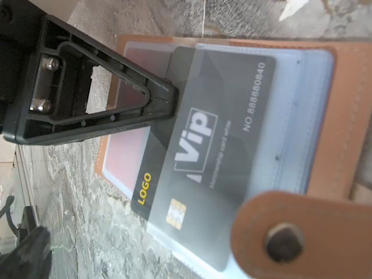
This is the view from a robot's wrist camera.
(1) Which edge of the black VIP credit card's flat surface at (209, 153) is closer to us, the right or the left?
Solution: Right
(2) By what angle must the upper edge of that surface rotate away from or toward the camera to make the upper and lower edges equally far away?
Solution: Turn it 3° away from the camera
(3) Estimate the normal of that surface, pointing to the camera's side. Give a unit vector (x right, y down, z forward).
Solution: (-0.67, 0.00, -0.74)
